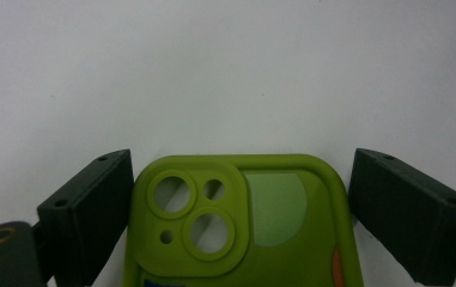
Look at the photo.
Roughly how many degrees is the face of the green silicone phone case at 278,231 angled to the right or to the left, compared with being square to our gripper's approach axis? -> 1° right.
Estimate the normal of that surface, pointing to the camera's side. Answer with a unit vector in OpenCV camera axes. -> [0.04, -0.34, -0.94]
